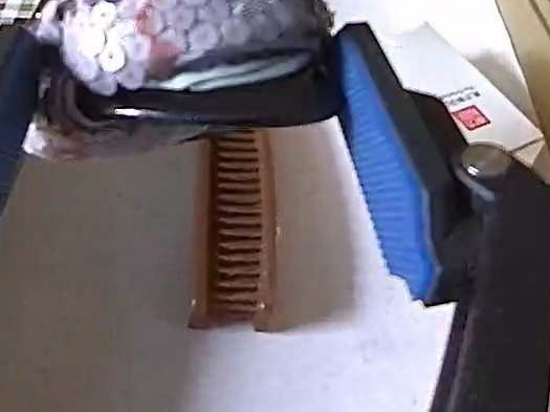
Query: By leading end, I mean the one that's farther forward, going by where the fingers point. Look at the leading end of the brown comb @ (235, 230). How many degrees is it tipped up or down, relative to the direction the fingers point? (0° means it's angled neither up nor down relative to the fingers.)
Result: 8 deg up
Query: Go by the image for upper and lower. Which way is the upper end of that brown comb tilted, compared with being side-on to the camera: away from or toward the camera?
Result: away
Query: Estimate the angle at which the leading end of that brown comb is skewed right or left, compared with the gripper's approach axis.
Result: 6 deg right
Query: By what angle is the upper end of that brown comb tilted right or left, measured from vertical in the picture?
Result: 3 deg right
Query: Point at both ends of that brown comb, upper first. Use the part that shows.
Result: (239, 130) and (230, 329)
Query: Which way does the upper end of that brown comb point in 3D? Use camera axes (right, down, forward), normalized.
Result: x=-0.02, y=-0.80, z=0.60
